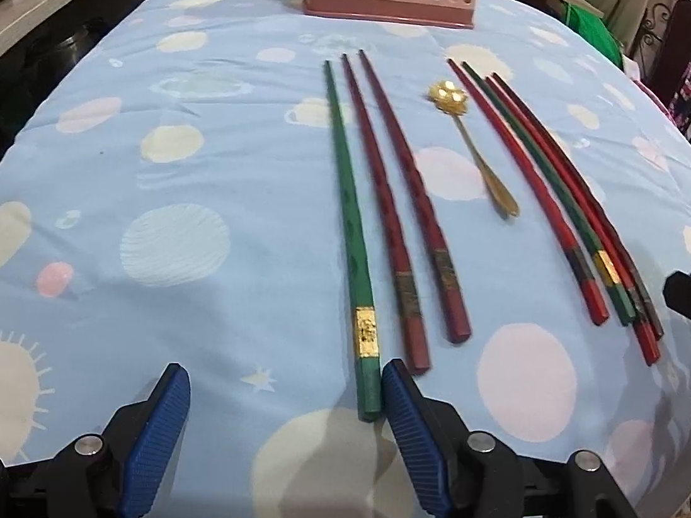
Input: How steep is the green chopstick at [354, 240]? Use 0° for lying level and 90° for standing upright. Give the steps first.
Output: Ends: upper [326, 61]; lower [372, 421]
Axis, lower to upper (right, down, forward): [-0.08, -0.81, 0.59]
Up: [0.12, -0.58, -0.80]
Result: 1°
